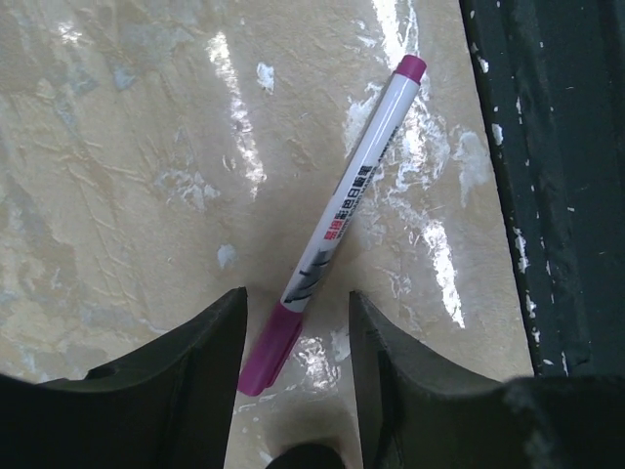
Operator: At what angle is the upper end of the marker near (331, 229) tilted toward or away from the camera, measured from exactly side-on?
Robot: 10° toward
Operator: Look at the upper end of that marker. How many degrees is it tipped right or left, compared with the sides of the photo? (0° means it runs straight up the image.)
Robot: 27° right
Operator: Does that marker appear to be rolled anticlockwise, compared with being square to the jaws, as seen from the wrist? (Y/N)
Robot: N
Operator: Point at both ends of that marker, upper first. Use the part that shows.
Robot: (417, 57) and (248, 395)
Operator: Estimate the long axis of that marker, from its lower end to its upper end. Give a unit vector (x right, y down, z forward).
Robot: [0.44, -0.88, -0.18]
